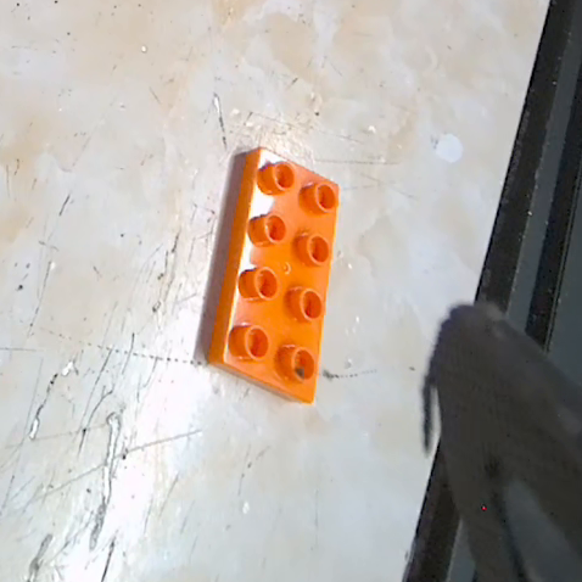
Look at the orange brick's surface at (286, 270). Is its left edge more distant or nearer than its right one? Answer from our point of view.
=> nearer
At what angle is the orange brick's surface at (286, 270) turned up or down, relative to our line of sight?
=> 9 degrees up
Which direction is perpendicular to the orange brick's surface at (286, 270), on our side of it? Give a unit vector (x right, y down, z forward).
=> [0.46, -0.12, -0.88]
